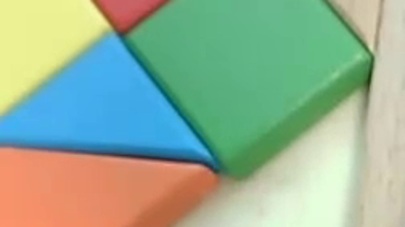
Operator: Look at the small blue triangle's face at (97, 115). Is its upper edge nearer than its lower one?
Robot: No
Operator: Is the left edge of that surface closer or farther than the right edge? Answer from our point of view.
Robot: Farther
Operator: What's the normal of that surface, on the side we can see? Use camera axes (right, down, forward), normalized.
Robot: [-0.43, -0.41, -0.81]
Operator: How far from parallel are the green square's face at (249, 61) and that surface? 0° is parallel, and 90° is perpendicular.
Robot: 1 degree
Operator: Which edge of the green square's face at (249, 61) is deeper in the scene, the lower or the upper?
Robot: Upper
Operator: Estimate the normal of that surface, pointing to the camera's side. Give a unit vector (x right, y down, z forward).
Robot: [-0.42, -0.40, -0.82]
